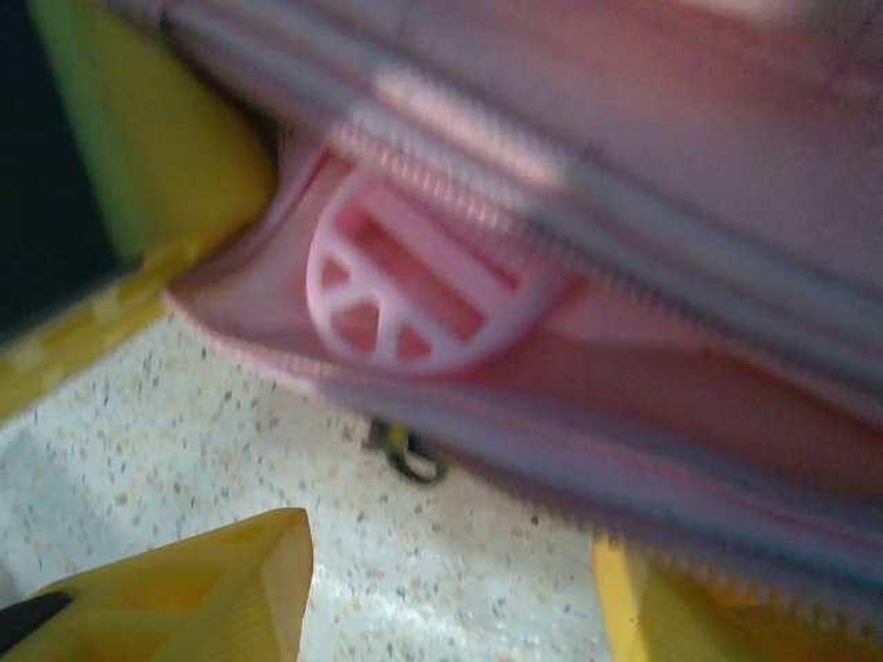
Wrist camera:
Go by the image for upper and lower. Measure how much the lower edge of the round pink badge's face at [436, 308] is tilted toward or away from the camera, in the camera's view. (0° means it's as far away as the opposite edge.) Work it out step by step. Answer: Normal (right, down, forward): (-0.27, 0.04, -0.96)
Result: 0 degrees
